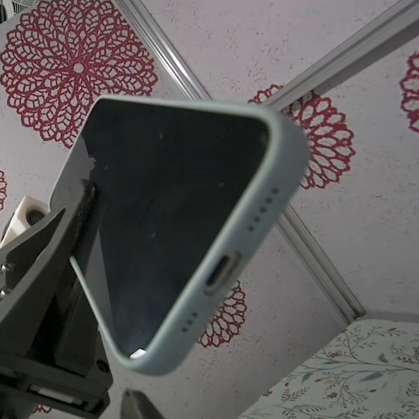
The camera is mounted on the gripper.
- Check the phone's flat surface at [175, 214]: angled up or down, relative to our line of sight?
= Up
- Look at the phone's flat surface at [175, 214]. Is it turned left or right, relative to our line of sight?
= Left
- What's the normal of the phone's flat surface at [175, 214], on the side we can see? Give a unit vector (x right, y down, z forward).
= (-0.70, -0.36, -0.62)
